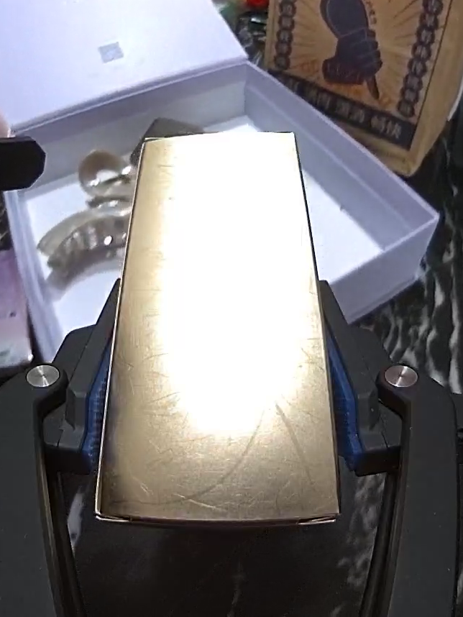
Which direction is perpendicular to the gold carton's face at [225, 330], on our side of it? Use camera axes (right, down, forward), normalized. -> (0.00, -0.38, -0.92)
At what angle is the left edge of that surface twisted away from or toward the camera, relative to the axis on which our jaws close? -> Away by 1 deg
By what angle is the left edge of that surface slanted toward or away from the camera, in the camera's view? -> Away by 1 deg
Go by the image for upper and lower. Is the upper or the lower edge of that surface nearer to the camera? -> Lower
